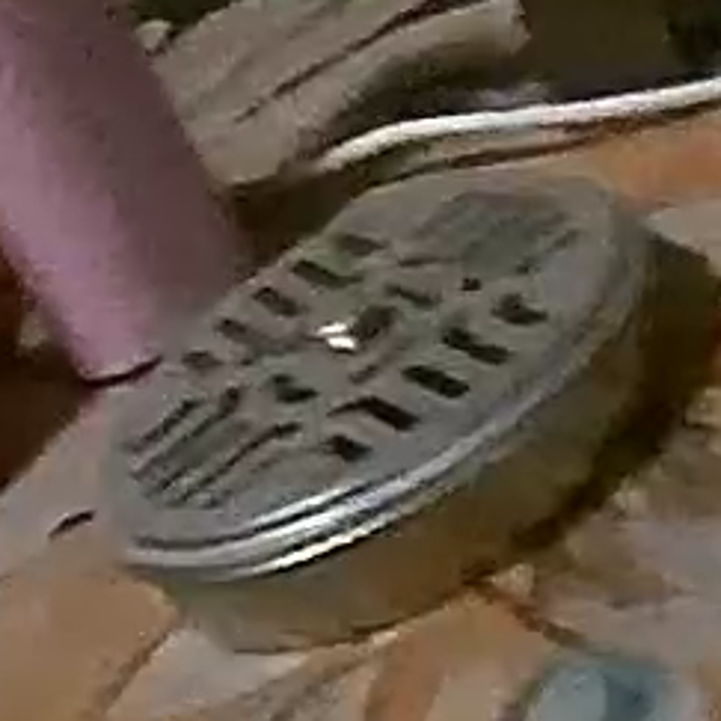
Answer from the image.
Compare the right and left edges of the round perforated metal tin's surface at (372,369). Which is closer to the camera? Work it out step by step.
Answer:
Normal (right, down, forward): [-0.44, -0.77, -0.47]
Result: the right edge
